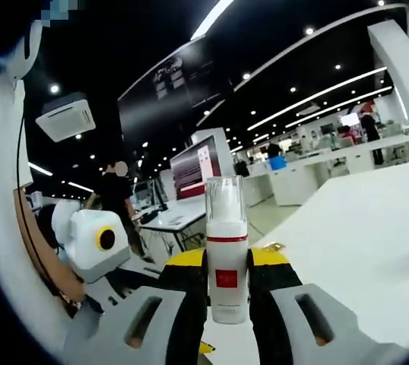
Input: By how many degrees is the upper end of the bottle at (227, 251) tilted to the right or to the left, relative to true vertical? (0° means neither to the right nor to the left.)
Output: 17 deg right
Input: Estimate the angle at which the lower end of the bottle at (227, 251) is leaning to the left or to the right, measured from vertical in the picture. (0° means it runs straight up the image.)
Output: 2 deg right
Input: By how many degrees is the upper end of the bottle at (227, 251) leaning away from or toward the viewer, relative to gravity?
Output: 2 deg away
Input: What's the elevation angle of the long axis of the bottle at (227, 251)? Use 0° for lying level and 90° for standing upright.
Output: 73 deg
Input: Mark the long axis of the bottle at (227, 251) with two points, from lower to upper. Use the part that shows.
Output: (230, 324) and (224, 177)
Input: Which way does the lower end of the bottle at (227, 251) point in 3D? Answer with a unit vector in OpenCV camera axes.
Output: [0.03, 1.00, -0.04]
